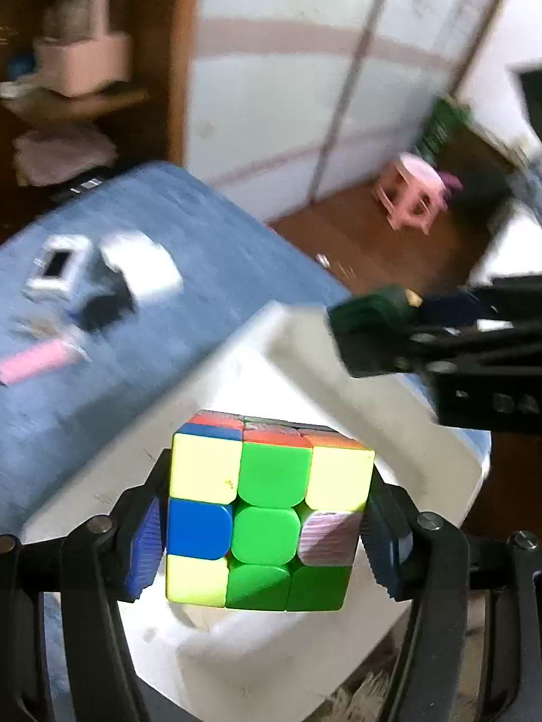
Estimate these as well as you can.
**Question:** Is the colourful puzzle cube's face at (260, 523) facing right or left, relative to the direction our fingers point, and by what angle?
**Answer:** 3 degrees right

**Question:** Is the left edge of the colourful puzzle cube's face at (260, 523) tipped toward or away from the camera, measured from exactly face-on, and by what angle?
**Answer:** 4 degrees toward

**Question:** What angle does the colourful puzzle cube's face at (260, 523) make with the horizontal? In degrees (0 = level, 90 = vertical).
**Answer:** 24 degrees

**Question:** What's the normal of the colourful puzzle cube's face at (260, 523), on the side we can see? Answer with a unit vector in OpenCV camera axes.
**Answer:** x=0.09, y=-0.05, z=-0.99

